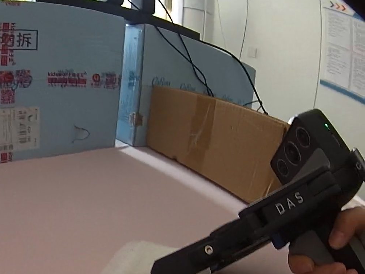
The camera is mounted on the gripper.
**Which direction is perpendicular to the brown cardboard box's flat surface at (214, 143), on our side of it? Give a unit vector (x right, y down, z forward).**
x=-0.72, y=0.02, z=-0.70

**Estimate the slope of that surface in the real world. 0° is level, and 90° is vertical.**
88 degrees.

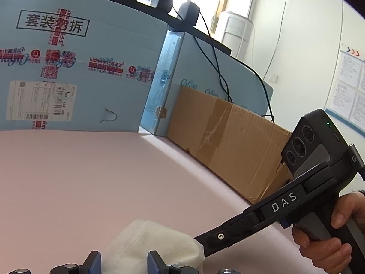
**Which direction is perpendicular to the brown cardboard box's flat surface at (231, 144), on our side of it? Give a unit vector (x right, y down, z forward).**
x=-0.77, y=-0.10, z=-0.63

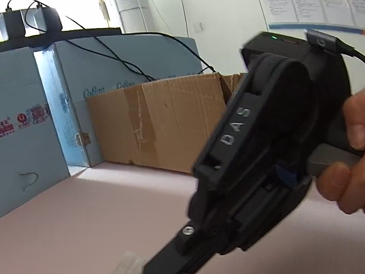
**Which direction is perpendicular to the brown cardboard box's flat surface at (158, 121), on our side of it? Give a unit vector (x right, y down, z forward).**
x=-0.64, y=0.29, z=-0.72

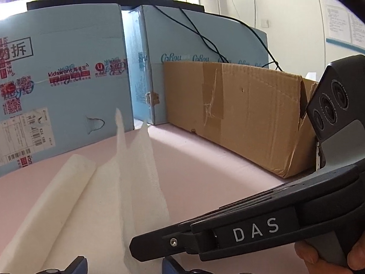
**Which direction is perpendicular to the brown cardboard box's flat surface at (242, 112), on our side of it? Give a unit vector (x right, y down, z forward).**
x=-0.81, y=0.22, z=-0.54

